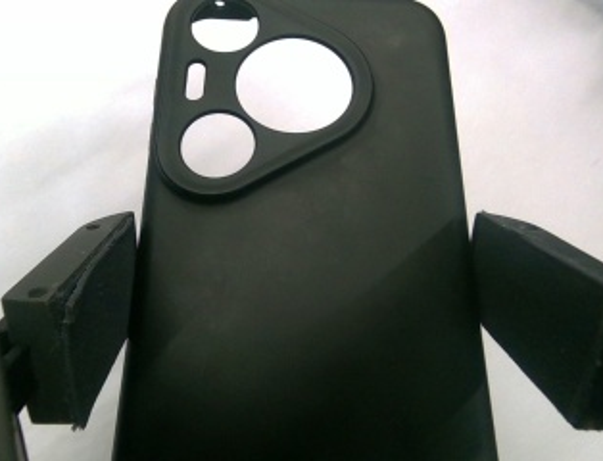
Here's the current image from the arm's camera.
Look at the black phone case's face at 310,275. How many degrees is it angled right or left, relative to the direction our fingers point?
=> 1° right
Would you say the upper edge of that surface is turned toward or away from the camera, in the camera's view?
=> away
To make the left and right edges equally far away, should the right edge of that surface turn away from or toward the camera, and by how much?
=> turn it 8° toward the camera
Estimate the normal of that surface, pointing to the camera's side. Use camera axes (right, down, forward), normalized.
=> (0.11, -0.28, -0.95)
